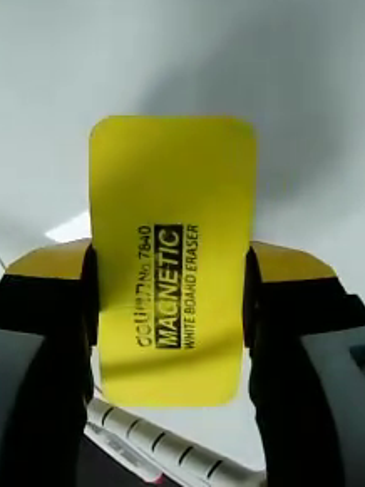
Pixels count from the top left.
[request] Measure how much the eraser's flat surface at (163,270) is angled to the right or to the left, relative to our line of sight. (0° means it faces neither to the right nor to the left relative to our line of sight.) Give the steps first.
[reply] Normal (right, down, forward): x=0.06, y=0.30, z=-0.95
Result: 0°
